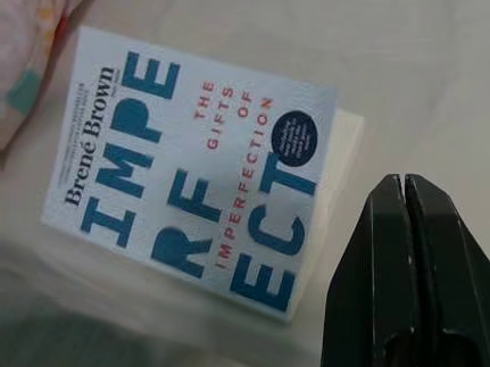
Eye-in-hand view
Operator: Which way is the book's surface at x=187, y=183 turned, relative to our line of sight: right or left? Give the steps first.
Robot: Normal (right, down, forward): (-0.44, 0.02, -0.90)
Result: Left.
